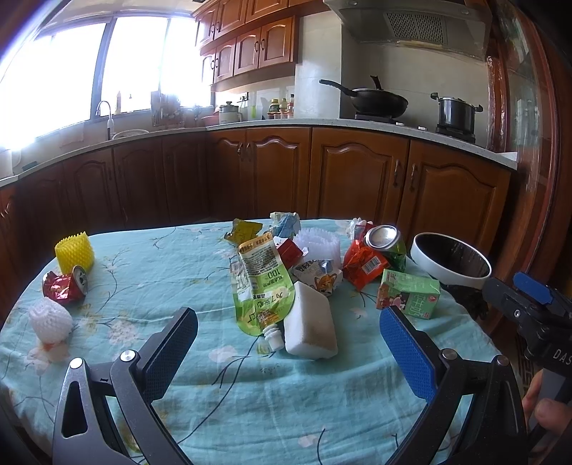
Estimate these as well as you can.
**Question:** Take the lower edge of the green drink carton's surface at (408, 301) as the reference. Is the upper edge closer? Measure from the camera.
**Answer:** Yes.

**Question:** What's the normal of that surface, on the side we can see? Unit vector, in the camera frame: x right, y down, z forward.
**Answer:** x=-0.51, y=0.33, z=-0.79

